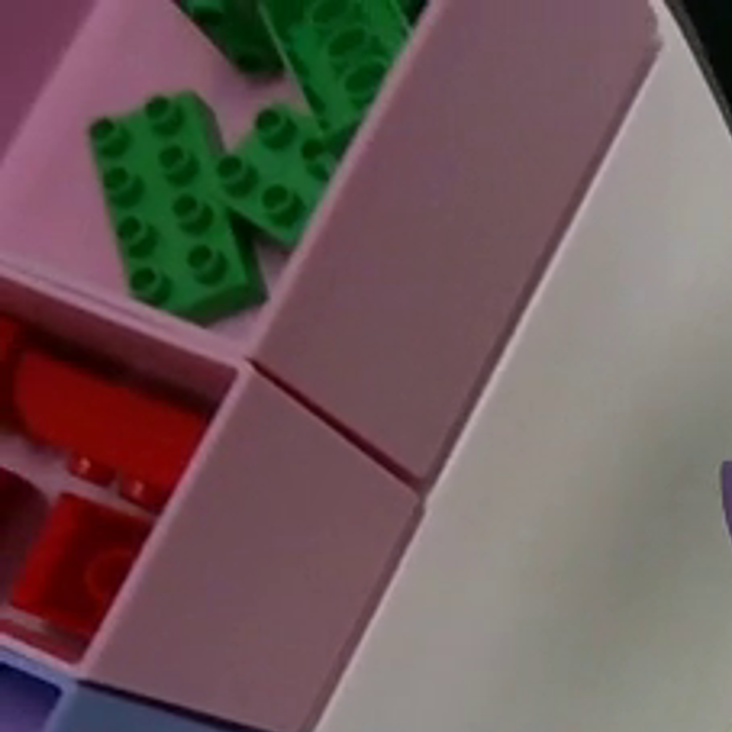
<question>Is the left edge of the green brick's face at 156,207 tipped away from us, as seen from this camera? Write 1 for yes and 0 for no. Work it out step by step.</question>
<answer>Normal (right, down, forward): [-0.56, -0.38, -0.73]
Result: 1</answer>
